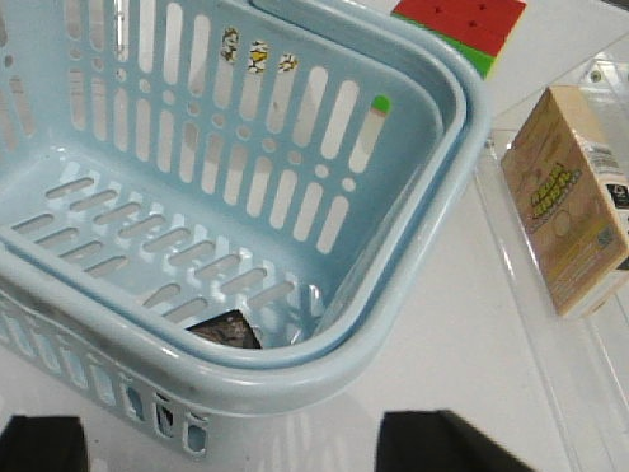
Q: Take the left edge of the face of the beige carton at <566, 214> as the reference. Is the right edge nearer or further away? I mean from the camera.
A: nearer
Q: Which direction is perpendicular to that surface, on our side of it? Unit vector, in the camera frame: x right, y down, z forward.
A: [-0.97, -0.05, -0.25]
